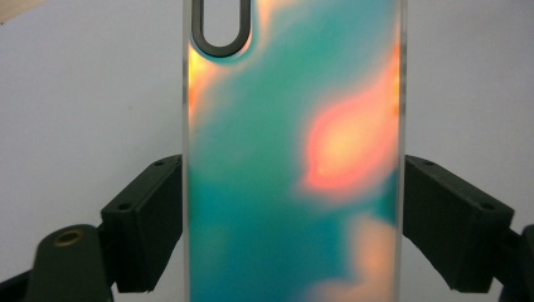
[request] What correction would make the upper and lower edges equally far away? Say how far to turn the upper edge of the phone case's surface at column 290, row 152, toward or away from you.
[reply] turn it away from me by 3 degrees
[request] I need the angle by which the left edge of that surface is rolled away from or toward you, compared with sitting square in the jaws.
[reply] 0 degrees
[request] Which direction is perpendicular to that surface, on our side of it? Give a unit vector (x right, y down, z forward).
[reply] [-0.01, 0.04, -1.00]
